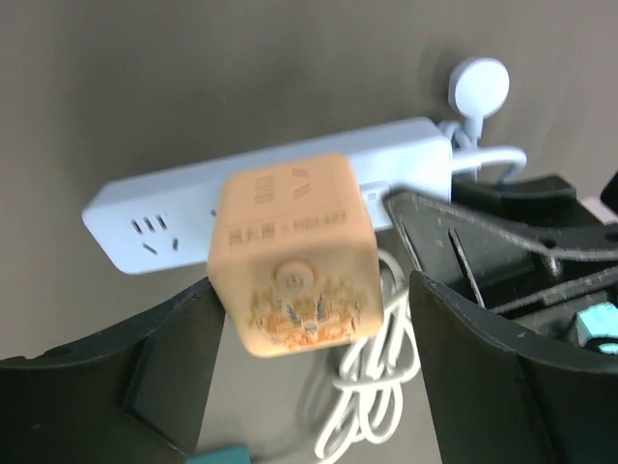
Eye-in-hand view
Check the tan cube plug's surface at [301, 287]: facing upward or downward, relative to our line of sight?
Down.

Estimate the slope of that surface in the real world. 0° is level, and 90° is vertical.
20 deg.

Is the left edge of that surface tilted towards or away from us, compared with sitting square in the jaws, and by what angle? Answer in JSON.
{"direction": "towards", "degrees": 5}

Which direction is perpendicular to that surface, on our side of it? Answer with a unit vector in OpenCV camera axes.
(0.06, 0.47, -0.88)

